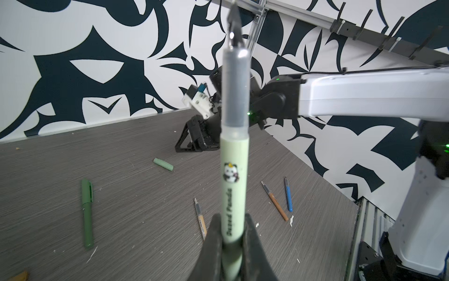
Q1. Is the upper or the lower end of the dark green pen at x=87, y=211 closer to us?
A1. Lower

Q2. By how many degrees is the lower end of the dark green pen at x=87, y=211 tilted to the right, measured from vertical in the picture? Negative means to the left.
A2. 1

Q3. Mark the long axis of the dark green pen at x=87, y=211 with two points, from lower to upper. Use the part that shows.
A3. x=88, y=248 and x=86, y=178

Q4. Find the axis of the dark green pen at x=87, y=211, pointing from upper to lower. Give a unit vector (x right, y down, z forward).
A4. (0.50, 0.68, -0.54)

